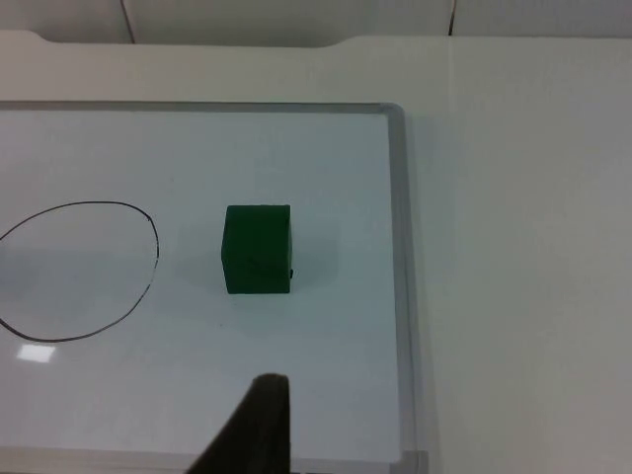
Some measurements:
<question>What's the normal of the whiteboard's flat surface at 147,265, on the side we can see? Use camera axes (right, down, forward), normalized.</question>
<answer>x=-0.03, y=-0.67, z=-0.74</answer>
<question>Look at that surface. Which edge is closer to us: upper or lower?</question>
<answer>The lower edge.</answer>
